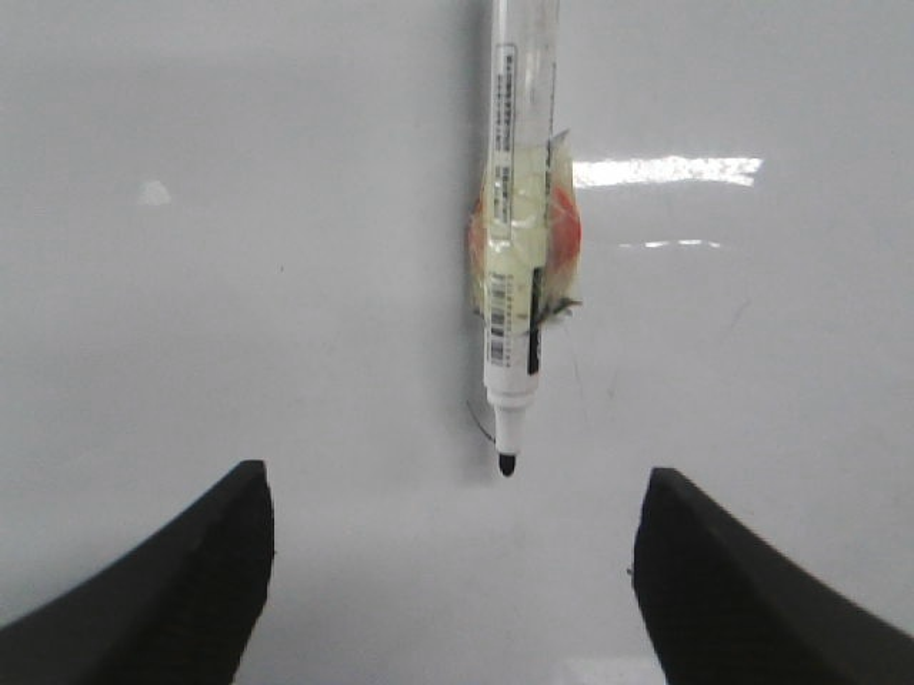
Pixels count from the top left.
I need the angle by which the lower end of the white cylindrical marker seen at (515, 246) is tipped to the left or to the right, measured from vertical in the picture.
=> Left by 3°.
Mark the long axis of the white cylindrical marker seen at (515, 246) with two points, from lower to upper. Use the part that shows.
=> (505, 474) and (527, 0)
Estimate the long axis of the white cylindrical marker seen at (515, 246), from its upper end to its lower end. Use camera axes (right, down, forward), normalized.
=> (-0.03, 0.97, 0.25)
